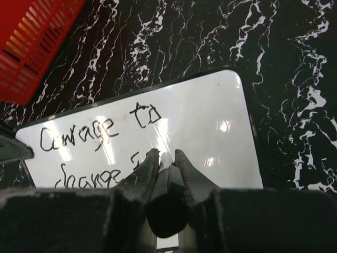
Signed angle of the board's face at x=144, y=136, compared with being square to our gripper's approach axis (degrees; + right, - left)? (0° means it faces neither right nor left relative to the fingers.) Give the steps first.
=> Normal (right, down, forward): [-0.15, 0.20, -0.97]
Fingers: [0.00, -0.76, 0.65]
Result: -10
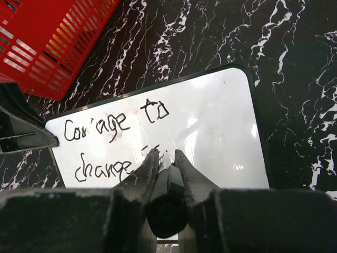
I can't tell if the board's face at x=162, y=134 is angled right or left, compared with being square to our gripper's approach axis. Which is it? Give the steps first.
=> Normal (right, down, forward): [-0.30, 0.19, -0.93]
Fingers: [0.00, -0.76, 0.65]
Result: left
